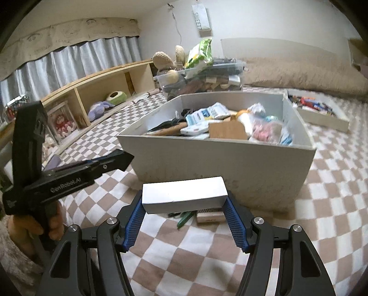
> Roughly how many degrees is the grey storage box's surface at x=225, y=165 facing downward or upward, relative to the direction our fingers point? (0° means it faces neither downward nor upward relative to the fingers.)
26 degrees down.
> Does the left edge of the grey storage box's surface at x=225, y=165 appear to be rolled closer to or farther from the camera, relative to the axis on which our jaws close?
Farther.
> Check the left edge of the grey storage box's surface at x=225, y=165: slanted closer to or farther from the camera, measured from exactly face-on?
Farther.
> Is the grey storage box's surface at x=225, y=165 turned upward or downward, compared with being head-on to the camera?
Down.
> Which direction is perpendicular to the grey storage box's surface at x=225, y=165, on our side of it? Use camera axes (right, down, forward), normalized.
x=-0.45, y=0.54, z=-0.71
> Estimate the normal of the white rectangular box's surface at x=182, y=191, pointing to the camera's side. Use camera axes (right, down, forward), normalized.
x=-0.03, y=-0.78, z=-0.63
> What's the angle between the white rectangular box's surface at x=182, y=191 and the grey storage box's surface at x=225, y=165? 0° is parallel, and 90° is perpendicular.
88 degrees.
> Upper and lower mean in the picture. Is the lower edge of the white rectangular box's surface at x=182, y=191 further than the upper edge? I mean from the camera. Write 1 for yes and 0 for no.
0
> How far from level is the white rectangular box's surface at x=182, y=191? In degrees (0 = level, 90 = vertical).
13 degrees.
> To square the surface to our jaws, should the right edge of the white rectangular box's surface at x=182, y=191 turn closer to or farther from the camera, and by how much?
Turn it 1 degree farther from the camera.
